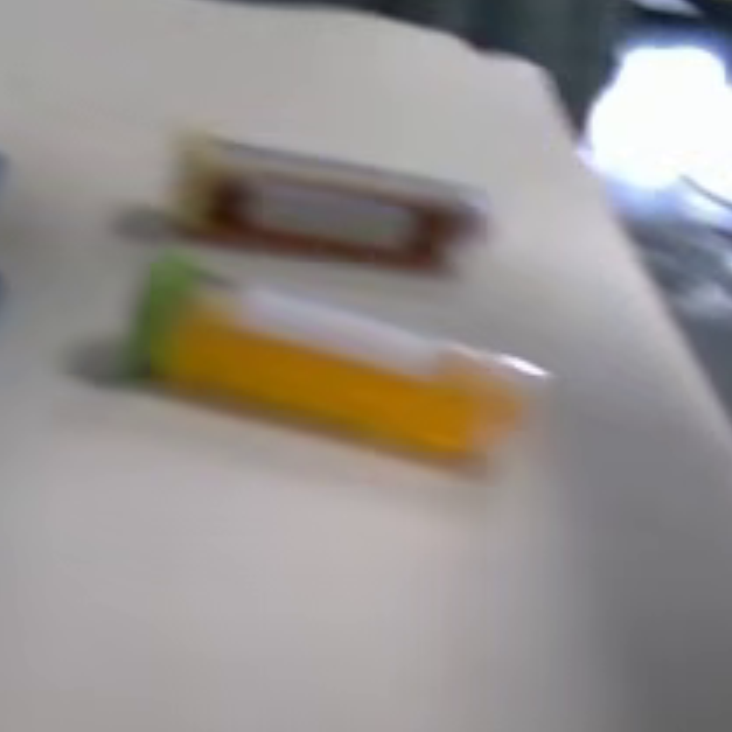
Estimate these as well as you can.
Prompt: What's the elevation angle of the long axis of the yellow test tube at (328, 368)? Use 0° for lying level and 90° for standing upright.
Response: 3°

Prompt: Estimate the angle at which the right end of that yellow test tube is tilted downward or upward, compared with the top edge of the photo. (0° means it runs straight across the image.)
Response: 17° down

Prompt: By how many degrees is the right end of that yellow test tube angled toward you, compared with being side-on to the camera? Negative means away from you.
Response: 4

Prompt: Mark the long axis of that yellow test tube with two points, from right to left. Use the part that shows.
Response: (521, 427) and (137, 310)

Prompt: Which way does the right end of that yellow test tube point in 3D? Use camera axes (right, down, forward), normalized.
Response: [0.95, 0.30, -0.04]

